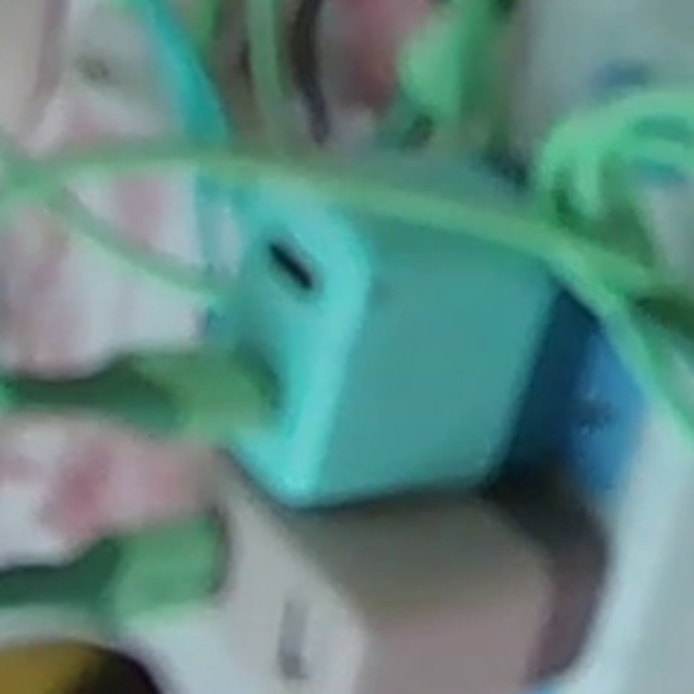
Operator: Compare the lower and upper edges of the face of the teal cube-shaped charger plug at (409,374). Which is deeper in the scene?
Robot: lower
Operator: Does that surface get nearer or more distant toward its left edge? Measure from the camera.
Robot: nearer
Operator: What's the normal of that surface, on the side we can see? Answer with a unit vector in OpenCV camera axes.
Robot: x=0.51, y=0.50, z=-0.70
